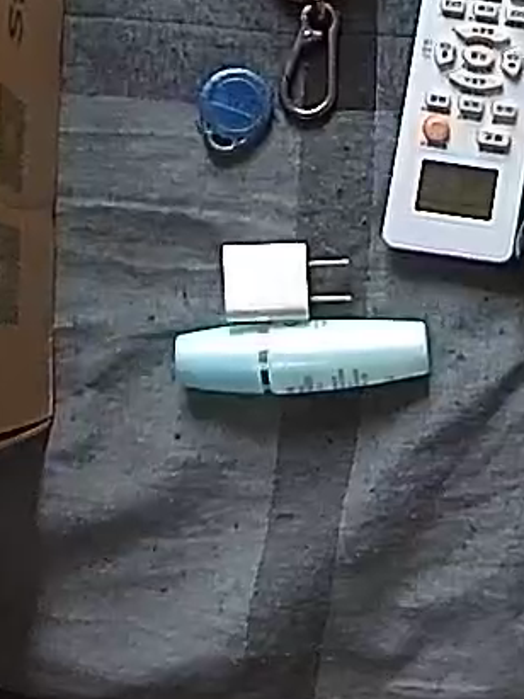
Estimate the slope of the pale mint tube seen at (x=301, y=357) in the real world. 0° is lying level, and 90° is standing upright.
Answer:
0 degrees
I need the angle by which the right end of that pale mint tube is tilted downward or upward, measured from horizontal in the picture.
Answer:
3 degrees upward
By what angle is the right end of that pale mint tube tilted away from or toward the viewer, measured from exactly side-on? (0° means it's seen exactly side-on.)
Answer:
4 degrees toward the viewer
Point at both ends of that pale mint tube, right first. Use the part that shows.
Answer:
(x=428, y=348) and (x=173, y=362)
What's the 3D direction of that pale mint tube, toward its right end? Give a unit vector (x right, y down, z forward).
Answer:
[0.99, -0.06, -0.11]
